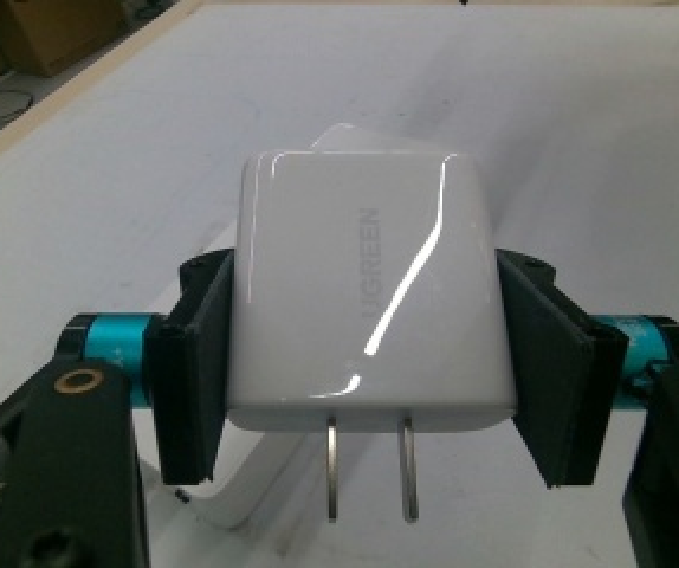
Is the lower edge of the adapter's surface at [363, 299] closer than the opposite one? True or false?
true
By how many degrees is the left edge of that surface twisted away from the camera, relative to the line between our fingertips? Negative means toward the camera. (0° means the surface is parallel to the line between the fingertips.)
1
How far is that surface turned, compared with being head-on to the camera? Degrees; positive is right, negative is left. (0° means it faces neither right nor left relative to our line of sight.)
4
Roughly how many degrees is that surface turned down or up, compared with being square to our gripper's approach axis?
up by 42 degrees
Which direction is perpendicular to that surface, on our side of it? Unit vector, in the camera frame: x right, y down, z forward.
(0.02, -0.42, -0.91)
